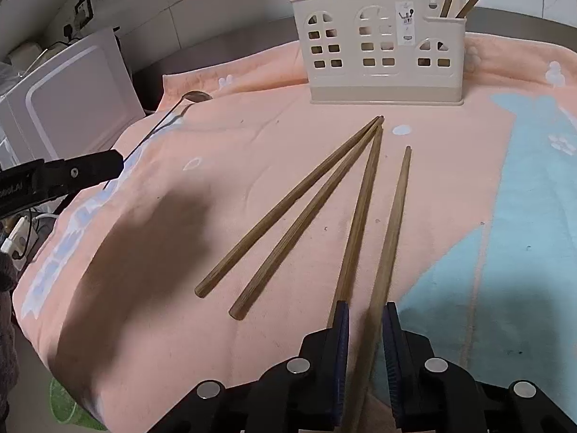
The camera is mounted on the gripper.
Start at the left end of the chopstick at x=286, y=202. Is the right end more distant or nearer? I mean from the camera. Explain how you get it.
Ends: right x=382, y=116; left x=198, y=296
Axis, left to right (right, down, forward): (0.64, -0.64, 0.43)
Result: More distant

